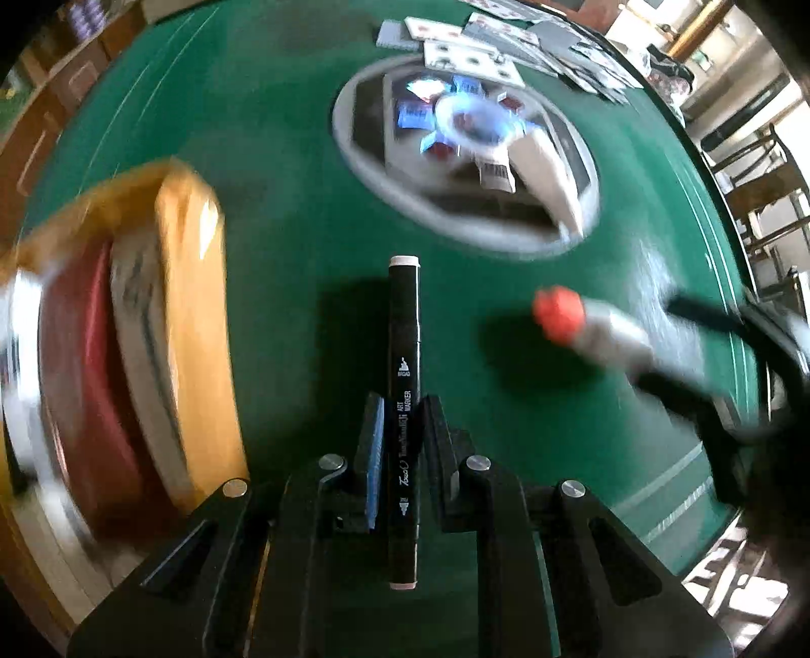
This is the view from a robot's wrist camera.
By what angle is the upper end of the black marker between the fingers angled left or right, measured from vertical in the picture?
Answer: 0 deg
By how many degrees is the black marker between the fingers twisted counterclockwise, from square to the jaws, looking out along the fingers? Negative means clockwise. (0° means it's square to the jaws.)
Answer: 0
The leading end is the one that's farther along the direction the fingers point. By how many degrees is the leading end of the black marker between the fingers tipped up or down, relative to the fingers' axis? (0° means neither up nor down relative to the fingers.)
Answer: 63 deg up
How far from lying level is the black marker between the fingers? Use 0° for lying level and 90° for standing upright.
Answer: 1 deg
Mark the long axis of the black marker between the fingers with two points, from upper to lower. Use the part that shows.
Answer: 403,255 and 402,589
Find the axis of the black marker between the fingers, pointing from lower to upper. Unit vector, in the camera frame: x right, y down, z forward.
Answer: [0.00, -0.98, 0.21]
